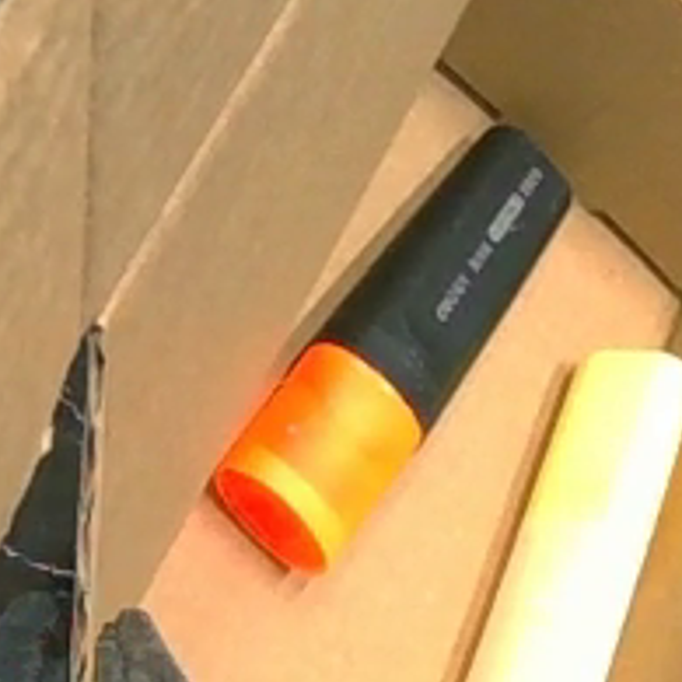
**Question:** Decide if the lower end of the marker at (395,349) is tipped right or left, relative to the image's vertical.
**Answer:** Left

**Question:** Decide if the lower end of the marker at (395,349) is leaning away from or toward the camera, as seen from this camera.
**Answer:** Toward the camera

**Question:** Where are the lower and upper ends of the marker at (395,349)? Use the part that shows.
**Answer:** (256,544) and (541,145)

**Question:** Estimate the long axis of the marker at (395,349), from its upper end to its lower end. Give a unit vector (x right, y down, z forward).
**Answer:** (-0.47, 0.64, -0.61)

